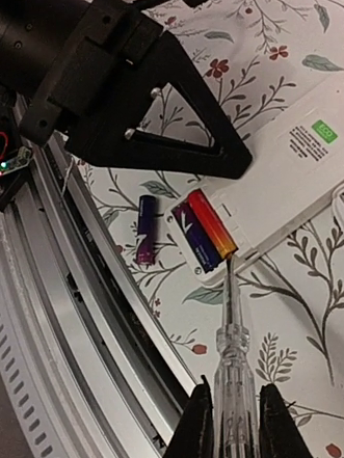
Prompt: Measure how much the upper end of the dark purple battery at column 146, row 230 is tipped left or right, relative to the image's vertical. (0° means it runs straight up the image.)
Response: 3° right

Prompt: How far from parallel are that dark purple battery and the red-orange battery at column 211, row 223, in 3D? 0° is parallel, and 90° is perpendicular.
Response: 29°

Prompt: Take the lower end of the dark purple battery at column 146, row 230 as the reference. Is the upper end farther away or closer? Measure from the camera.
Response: farther away

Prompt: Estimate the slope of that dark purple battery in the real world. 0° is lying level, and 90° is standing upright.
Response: 0°

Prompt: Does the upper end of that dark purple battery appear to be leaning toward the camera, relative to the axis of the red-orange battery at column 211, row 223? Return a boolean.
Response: true

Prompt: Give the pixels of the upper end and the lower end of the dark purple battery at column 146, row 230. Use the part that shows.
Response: column 148, row 195 and column 145, row 265

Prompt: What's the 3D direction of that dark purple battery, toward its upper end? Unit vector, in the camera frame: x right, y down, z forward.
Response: (0.03, -0.94, 0.34)

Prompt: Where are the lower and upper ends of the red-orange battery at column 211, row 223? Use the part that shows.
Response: column 231, row 255 and column 192, row 192

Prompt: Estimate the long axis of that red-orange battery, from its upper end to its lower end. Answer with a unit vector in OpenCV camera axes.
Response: (0.42, 0.76, -0.50)

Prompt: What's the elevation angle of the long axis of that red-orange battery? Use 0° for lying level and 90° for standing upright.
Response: 2°

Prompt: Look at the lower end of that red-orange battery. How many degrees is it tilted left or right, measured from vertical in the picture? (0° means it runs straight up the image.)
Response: 32° right

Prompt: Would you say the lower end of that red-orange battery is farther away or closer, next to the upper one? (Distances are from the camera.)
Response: closer

